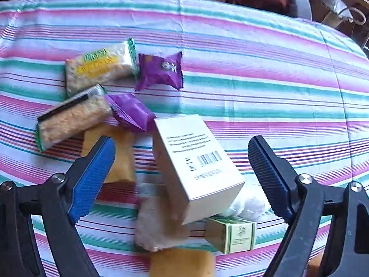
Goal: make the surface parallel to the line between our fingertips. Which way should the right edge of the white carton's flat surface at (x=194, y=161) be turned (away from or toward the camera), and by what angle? turn it toward the camera by 4 degrees
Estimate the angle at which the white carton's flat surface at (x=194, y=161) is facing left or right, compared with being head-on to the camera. right by 8 degrees
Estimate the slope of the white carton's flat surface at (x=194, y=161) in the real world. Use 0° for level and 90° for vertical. 28 degrees
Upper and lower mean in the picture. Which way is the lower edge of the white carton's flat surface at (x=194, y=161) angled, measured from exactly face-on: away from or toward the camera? toward
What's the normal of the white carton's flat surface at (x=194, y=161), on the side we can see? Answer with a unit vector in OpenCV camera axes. [0.08, -0.62, -0.78]
